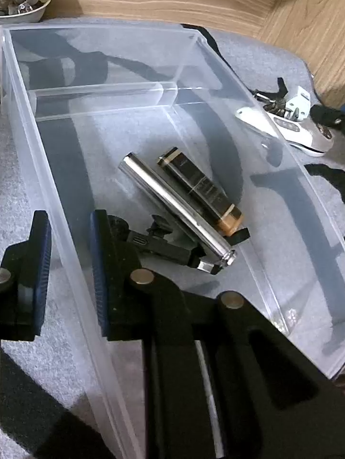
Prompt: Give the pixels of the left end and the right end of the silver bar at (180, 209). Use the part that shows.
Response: (123, 158) and (234, 260)

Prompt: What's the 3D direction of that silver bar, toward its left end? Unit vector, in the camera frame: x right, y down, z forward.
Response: (-0.73, -0.68, -0.05)

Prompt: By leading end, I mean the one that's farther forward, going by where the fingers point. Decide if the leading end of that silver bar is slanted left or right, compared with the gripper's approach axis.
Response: left

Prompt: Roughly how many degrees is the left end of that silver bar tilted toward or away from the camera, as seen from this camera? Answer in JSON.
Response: {"direction": "toward", "degrees": 2}

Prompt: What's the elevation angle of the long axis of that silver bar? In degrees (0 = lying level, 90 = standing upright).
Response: 1°

